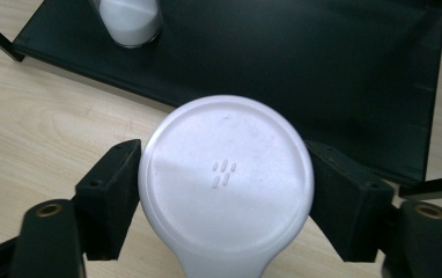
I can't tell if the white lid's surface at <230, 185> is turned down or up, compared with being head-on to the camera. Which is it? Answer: Up.
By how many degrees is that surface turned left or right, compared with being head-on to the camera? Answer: 4 degrees right.
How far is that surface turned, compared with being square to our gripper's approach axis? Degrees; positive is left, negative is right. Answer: 5
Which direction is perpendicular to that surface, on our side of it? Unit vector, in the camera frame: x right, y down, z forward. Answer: x=0.03, y=-0.32, z=-0.95
